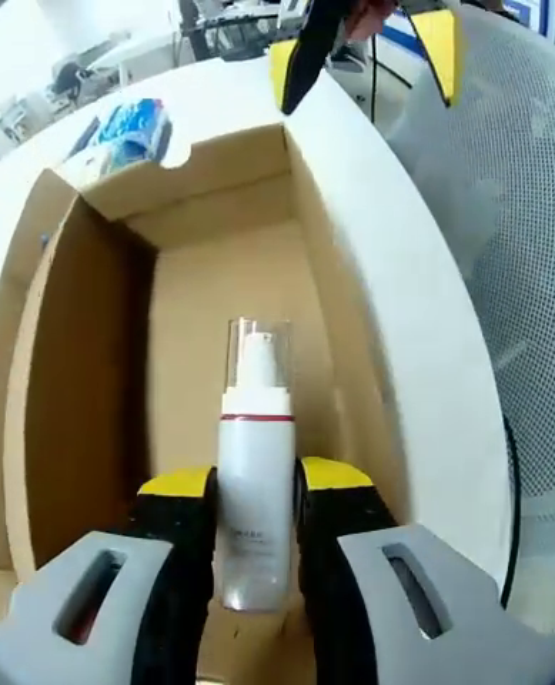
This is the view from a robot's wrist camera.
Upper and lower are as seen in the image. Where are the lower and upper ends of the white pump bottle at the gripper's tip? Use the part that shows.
x=253, y=612 and x=256, y=317
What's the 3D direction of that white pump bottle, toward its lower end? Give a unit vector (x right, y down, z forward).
x=0.03, y=0.91, z=-0.41
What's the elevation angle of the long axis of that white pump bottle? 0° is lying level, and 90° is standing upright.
3 deg
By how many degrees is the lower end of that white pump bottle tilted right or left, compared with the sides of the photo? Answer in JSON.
{"direction": "left", "degrees": 1}
